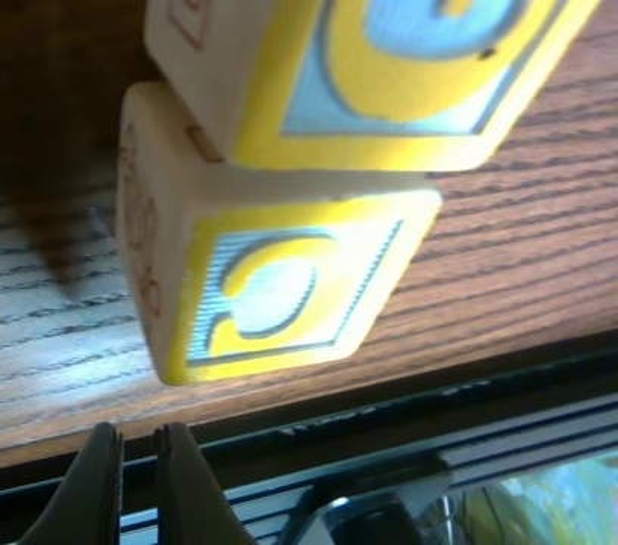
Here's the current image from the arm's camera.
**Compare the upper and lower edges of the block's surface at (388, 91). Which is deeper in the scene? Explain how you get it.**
Normal (right, down, forward): [0.43, 0.68, -0.59]
Result: Lower

